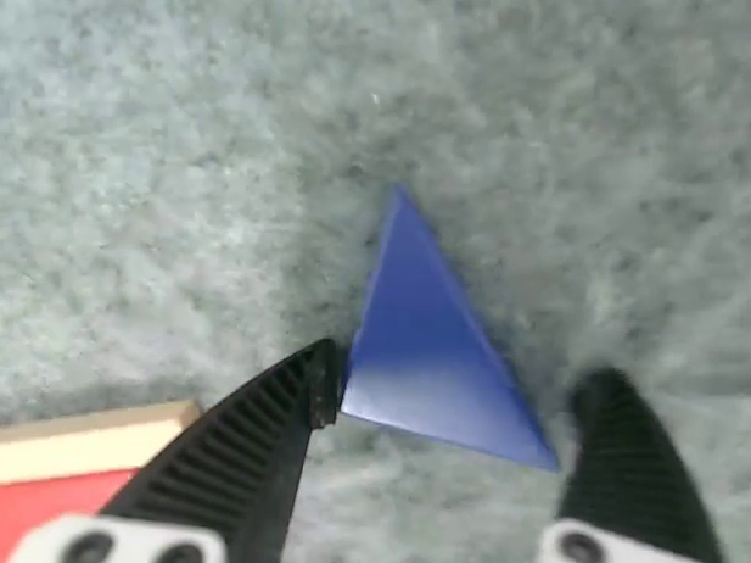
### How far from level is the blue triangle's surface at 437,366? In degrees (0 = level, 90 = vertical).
13°.

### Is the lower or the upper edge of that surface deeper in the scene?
Lower.

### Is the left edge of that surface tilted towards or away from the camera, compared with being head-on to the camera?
Towards.

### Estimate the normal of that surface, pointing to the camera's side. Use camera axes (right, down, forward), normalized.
x=0.09, y=0.20, z=-0.98

